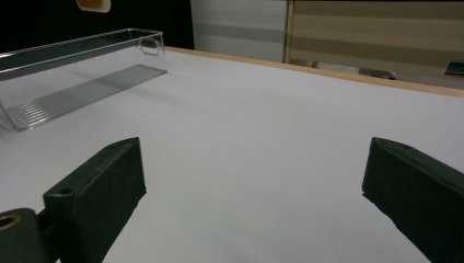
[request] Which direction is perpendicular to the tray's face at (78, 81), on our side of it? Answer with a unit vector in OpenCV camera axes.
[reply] (0.80, 0.33, -0.51)
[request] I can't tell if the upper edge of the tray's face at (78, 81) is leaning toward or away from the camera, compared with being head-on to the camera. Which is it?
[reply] Toward the camera.
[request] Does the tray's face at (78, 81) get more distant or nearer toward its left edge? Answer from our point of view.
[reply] Nearer.
